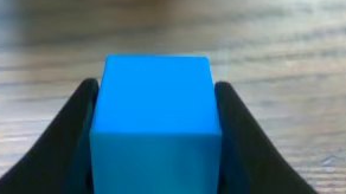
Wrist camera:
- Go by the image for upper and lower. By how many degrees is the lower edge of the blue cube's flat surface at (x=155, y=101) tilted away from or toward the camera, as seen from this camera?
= 47° toward.
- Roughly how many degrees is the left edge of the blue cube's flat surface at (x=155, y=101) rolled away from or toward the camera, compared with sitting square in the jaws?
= 1° toward.
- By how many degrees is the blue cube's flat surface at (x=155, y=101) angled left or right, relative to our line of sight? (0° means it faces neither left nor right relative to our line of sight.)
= 3° right.
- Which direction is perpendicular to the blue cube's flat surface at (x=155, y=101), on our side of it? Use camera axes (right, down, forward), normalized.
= [0.06, -0.74, -0.67]
